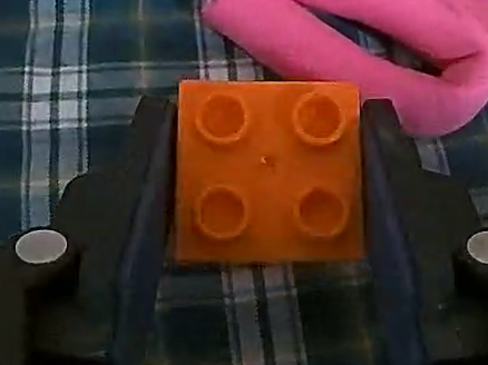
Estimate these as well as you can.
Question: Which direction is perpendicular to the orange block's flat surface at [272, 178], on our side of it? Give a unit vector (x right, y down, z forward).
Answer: [0.00, 0.00, -1.00]

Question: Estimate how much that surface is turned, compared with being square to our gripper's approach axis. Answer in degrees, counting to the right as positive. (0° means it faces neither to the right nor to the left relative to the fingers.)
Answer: 1

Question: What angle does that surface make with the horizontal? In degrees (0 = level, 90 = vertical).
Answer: 20°

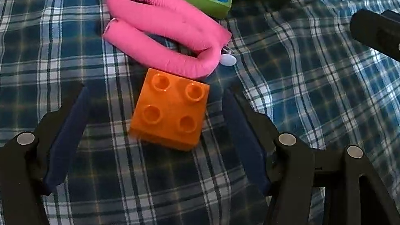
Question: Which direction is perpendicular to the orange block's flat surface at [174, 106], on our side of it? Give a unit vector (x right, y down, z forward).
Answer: [0.22, -0.22, -0.95]

